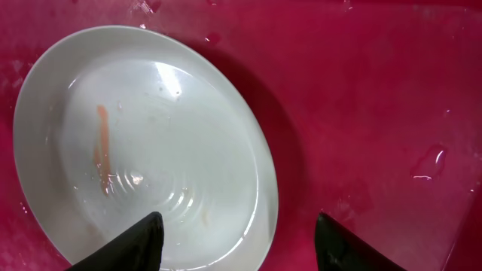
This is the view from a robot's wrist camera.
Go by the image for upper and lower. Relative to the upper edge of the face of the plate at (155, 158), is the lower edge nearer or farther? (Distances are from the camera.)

farther

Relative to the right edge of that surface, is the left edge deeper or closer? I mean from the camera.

deeper

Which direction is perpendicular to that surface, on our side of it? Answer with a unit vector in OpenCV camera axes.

(-0.25, 0.23, -0.94)

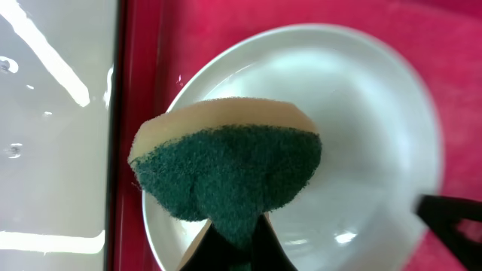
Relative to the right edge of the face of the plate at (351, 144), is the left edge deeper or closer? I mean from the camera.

closer

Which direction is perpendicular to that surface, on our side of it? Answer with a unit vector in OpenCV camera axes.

(0.18, 0.19, -0.97)

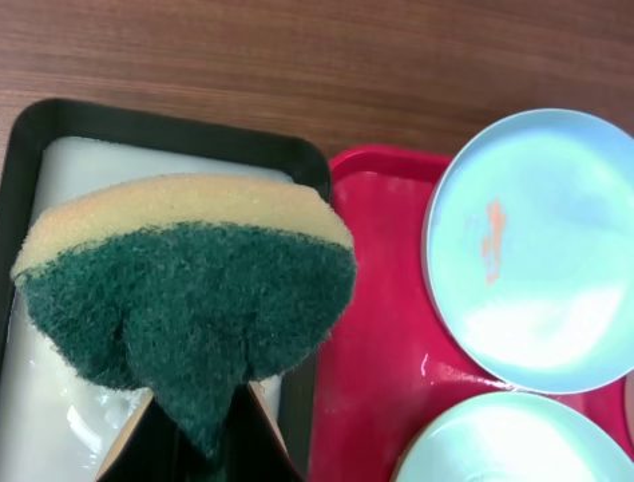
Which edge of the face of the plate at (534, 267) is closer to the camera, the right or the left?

the left edge

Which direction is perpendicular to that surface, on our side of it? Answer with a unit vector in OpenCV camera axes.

(0.33, -0.04, -0.94)

